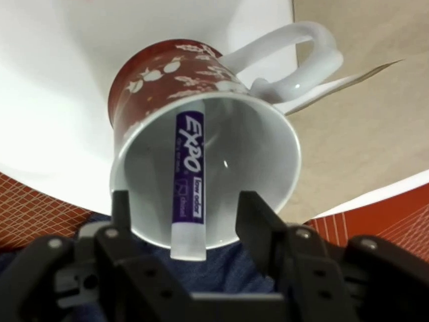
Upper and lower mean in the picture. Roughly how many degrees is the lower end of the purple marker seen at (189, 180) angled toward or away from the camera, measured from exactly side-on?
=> 14° toward.
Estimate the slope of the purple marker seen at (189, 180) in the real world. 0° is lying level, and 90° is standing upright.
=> 47°.
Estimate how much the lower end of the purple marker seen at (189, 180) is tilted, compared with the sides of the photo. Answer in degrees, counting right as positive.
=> -1
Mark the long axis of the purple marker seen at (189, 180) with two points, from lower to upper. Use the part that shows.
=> (187, 260) and (191, 101)
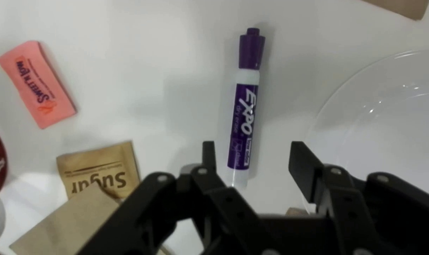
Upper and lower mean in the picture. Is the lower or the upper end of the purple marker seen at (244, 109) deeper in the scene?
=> Lower.
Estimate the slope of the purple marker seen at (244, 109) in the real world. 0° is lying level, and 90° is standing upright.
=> 0°.
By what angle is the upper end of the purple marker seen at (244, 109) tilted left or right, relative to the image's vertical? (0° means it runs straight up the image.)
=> 7° right.
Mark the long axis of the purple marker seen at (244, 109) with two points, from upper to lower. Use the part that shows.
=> (254, 27) and (235, 187)
